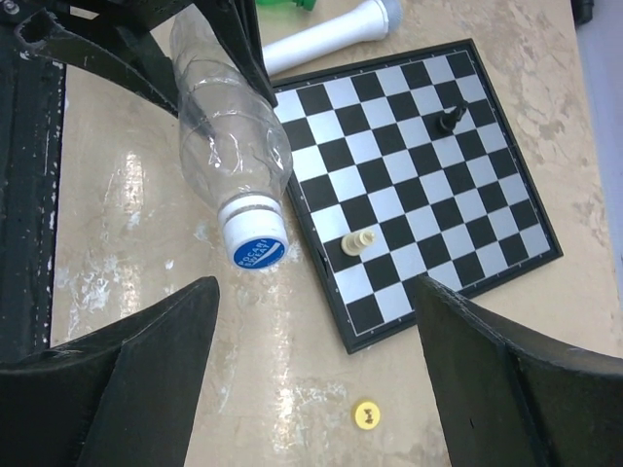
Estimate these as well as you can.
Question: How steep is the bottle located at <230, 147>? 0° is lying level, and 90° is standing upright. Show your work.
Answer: Ends: upper <187, 6>; lower <266, 265>
Axis, lower to upper (right, down, forward): x=-0.32, y=-0.87, z=0.38
Up: x=0.22, y=-0.17, z=-0.96
Result: 17°

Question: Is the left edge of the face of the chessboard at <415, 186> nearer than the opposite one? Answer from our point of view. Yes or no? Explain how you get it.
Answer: Normal (right, down, forward): x=0.21, y=-0.17, z=-0.96
Result: yes

